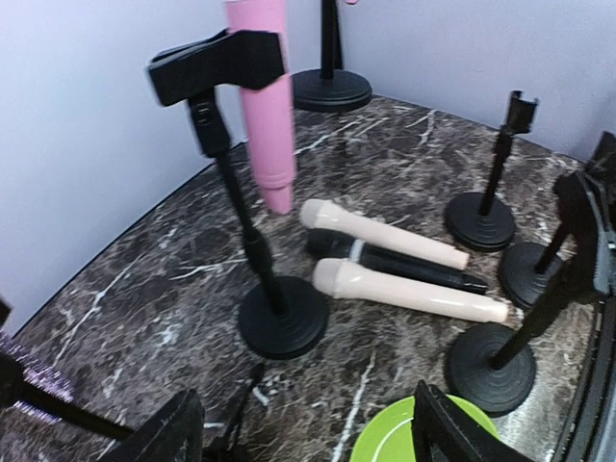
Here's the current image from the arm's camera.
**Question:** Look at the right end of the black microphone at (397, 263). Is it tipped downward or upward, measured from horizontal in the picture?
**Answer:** Down.

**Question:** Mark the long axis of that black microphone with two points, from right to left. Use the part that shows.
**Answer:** (487, 289) and (307, 236)

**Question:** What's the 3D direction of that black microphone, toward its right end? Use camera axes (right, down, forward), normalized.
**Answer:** x=0.92, y=0.27, z=-0.30

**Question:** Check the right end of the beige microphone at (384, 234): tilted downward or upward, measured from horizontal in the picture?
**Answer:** Down.

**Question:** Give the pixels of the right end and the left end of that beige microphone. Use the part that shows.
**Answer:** (467, 263) and (301, 207)

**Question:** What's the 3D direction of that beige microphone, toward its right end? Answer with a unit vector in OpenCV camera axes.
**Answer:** x=0.89, y=0.31, z=-0.32

